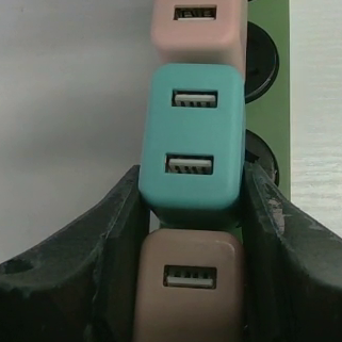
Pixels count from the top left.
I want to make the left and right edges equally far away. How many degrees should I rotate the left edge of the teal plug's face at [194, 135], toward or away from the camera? turn it 4° toward the camera
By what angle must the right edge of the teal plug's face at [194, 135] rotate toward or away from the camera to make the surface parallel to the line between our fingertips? turn it 3° away from the camera
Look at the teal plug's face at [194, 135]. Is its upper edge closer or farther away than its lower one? farther away
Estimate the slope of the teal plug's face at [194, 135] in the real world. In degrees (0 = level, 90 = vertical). 1°
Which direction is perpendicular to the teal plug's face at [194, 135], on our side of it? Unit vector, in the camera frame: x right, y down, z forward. x=-0.12, y=-0.23, z=-0.97
